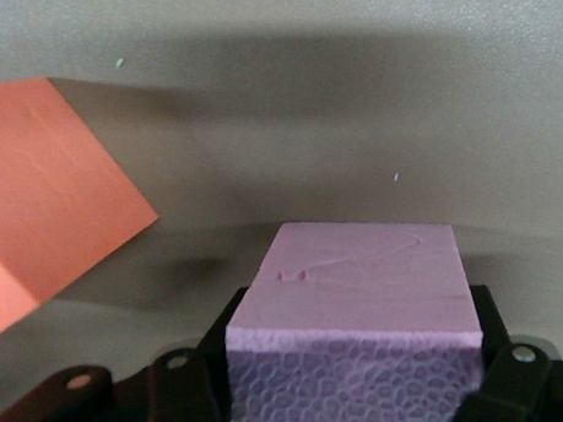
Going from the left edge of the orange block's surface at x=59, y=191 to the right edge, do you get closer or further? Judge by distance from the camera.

further

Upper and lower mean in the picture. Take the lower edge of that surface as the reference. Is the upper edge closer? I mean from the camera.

no

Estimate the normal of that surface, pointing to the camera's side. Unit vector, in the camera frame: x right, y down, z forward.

(0.75, -0.48, -0.44)

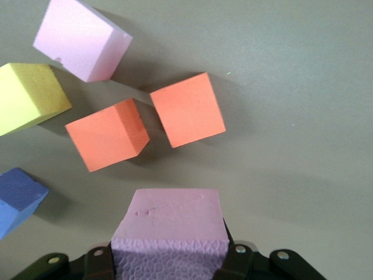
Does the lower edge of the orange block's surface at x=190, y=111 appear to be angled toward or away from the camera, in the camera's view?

away

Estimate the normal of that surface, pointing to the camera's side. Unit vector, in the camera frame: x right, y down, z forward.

(-0.10, 0.31, -0.95)

